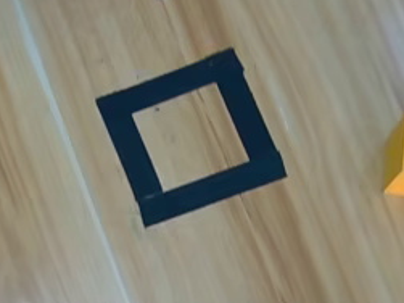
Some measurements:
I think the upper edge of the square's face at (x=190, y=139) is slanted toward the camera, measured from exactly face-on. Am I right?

Nope.

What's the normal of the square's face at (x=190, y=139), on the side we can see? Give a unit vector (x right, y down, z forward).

x=0.04, y=-0.40, z=-0.92

